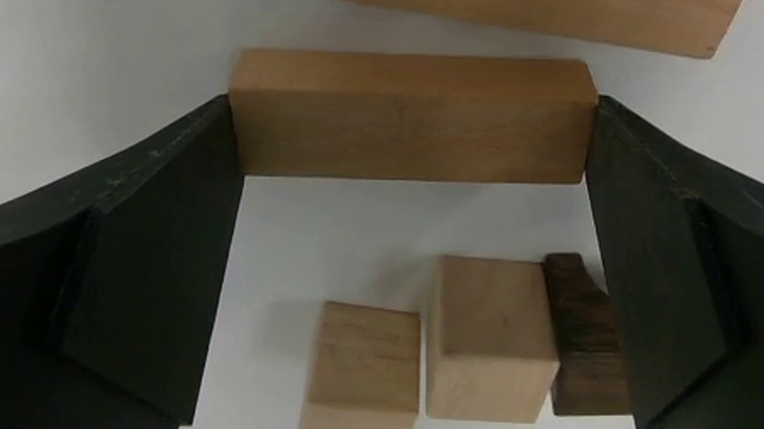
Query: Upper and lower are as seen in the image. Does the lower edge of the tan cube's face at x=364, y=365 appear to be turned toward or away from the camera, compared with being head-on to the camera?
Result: Toward.
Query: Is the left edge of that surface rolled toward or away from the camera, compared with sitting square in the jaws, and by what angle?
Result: Toward by 12°.
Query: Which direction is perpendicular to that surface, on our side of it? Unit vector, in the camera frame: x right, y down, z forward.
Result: x=0.14, y=-0.61, z=-0.78
